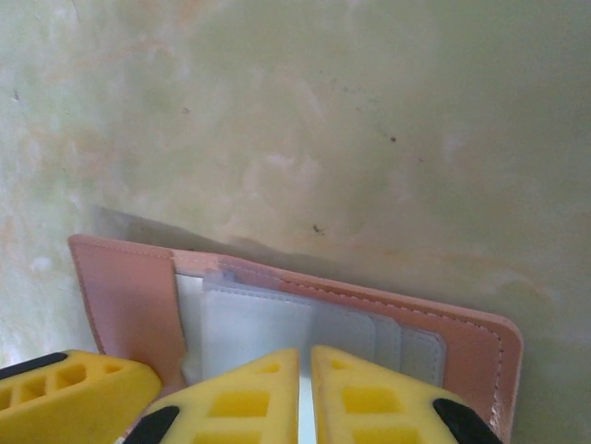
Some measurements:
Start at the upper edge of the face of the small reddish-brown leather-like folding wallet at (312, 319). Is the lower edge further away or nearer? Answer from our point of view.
Further away
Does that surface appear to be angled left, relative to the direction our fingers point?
Yes
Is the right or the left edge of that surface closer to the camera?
The right edge
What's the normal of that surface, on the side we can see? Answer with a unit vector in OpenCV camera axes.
(-0.50, 0.26, -0.82)
